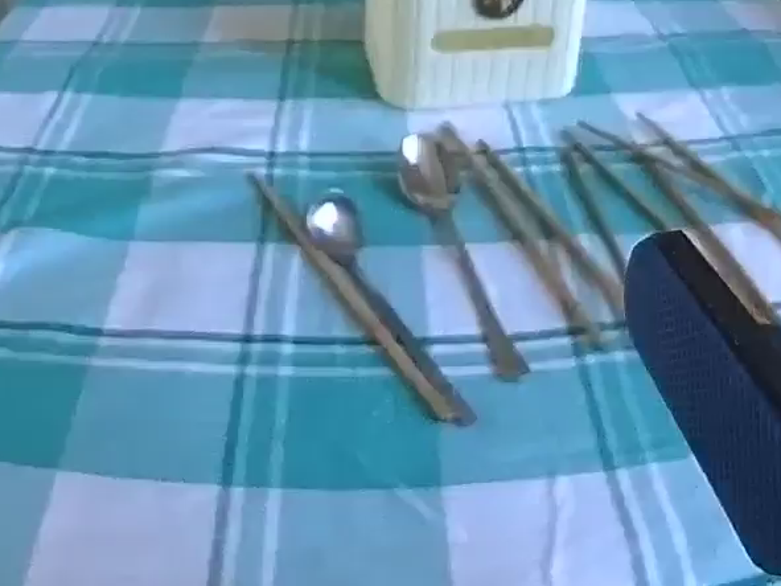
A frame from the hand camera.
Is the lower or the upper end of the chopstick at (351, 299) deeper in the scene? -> Upper.
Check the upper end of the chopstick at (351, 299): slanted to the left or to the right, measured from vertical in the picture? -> Left.
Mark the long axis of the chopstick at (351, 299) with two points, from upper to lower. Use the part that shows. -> (251, 172) and (452, 423)
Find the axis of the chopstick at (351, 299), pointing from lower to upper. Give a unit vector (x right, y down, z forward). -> (-0.53, -0.62, 0.58)
